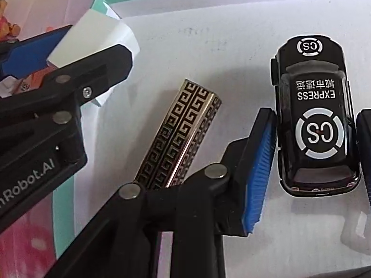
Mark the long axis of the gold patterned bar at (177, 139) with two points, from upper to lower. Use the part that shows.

(204, 87) and (153, 192)

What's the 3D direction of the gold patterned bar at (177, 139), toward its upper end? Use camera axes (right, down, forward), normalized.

(0.47, -0.89, -0.01)

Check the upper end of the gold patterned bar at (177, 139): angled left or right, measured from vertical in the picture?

Right.

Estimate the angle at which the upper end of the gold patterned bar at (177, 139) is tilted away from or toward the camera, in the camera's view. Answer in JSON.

{"direction": "toward", "degrees": 1}

